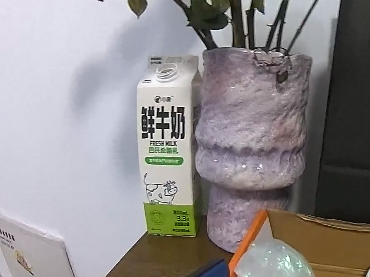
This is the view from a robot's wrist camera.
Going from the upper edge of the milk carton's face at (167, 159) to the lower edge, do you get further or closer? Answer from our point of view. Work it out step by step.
Normal (right, down, forward): x=-0.24, y=0.22, z=-0.94
Result: further
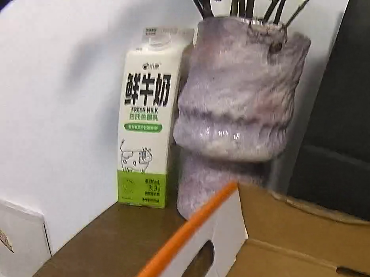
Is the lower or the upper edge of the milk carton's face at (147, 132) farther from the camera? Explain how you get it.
Normal (right, down, forward): x=-0.26, y=0.22, z=-0.94
Result: the lower edge
